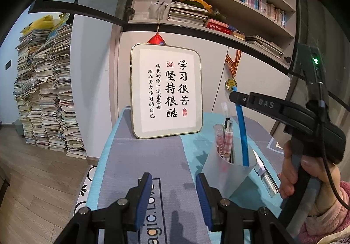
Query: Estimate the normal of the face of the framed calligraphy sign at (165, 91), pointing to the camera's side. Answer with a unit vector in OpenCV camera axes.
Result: (0.41, 0.08, -0.91)
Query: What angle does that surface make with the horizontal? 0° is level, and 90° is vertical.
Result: 64°.
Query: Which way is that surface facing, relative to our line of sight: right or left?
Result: Right.
